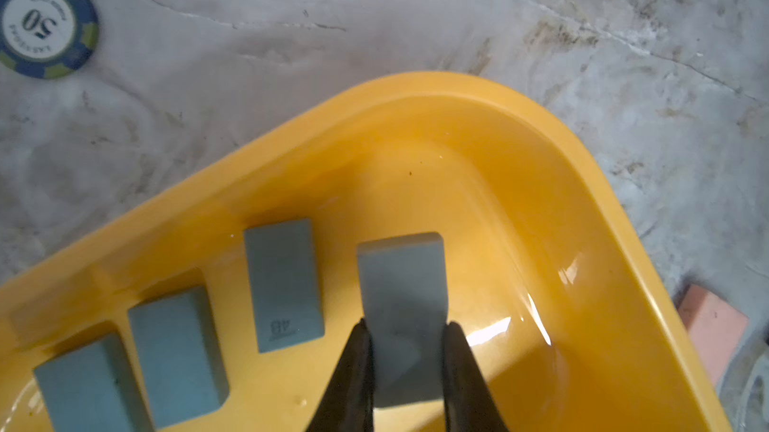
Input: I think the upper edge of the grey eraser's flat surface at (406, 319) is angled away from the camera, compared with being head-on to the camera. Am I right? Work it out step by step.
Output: Normal (right, down, forward): x=0.06, y=0.19, z=-0.98
Result: no
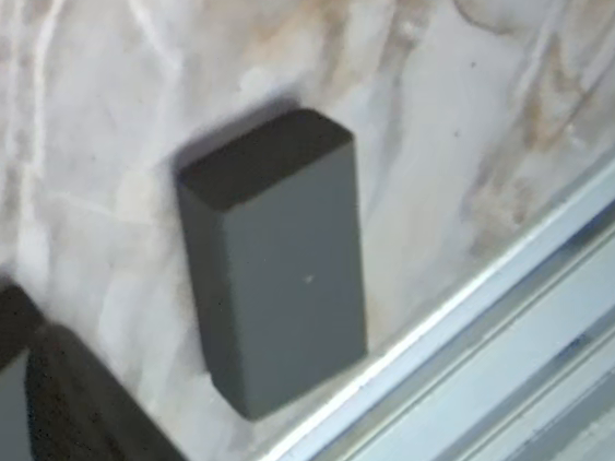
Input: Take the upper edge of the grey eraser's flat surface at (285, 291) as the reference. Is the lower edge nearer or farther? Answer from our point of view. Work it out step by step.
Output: Normal (right, down, forward): x=0.67, y=0.53, z=-0.52
Result: farther
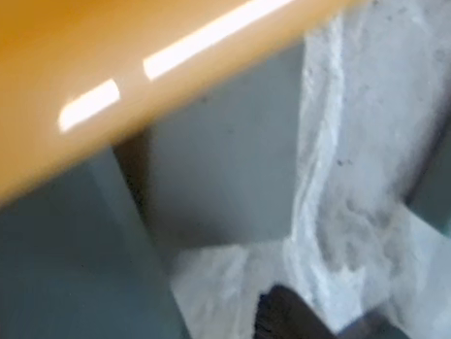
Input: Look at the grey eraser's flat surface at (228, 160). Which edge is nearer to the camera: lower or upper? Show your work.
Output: Normal (right, down, forward): x=0.43, y=0.38, z=-0.82
Result: upper
